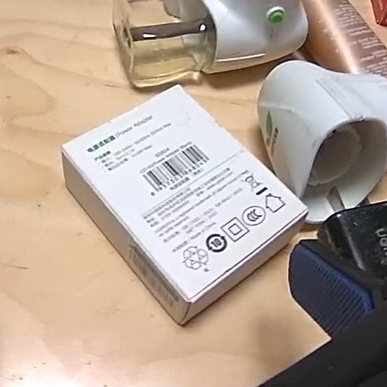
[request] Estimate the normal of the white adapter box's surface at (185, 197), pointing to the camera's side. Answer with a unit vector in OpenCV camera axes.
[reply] (0.14, -0.49, -0.86)
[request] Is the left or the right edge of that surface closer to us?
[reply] the left edge
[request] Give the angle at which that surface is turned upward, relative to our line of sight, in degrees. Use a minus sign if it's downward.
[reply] 29
